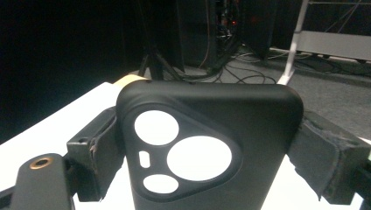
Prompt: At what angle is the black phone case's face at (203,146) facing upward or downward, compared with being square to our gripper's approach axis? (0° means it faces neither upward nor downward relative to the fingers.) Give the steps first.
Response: Normal (right, down, forward): (0.01, 0.41, -0.91)
Fingers: (-0.01, -0.31, 0.95)
Result: 6° down.

